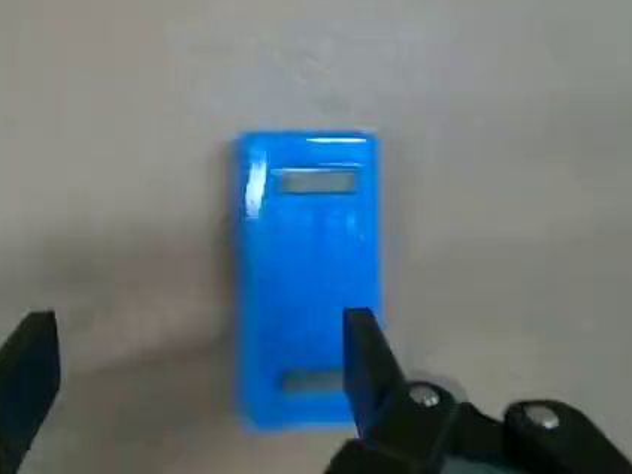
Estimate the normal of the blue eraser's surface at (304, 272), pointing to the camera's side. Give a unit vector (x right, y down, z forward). (0.12, 0.11, -0.99)
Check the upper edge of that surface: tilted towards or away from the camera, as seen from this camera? towards
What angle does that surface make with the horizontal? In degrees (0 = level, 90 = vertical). 4 degrees
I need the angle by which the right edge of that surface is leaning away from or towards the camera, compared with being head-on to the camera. 6 degrees away
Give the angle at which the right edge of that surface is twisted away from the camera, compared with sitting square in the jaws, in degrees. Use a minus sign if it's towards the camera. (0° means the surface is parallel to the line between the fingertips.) -1
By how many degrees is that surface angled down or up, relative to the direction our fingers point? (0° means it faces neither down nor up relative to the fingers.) 12 degrees up
